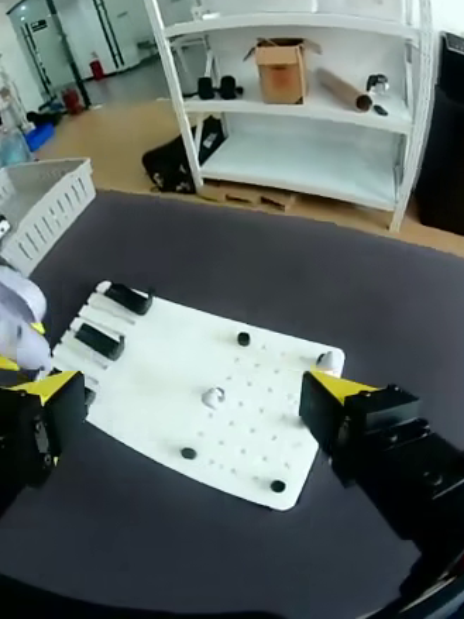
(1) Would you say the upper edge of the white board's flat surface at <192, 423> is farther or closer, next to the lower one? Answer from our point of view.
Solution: Farther
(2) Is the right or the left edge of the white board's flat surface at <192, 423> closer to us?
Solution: The right edge
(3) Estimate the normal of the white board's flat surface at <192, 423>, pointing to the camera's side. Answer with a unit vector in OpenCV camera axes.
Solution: x=-0.10, y=-0.53, z=-0.84
